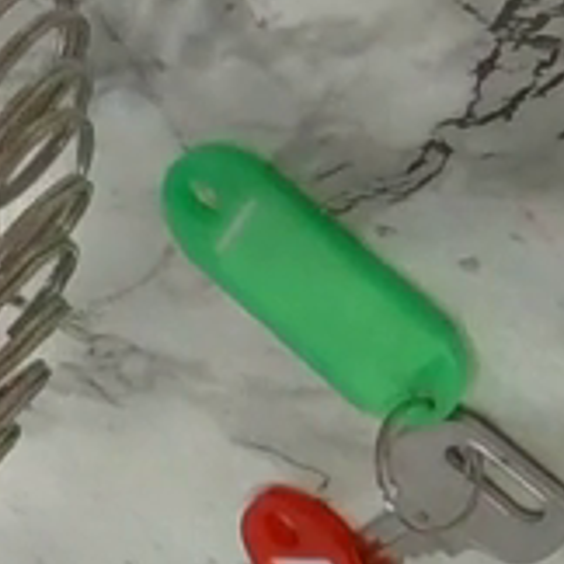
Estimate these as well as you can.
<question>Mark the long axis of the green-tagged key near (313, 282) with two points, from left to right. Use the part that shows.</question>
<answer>(176, 160) and (453, 408)</answer>
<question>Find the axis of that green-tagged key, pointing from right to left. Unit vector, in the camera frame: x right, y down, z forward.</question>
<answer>x=-0.72, y=-0.68, z=0.10</answer>
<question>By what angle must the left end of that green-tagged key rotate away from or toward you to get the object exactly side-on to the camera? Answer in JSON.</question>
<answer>{"turn": "toward", "degrees": 5}</answer>
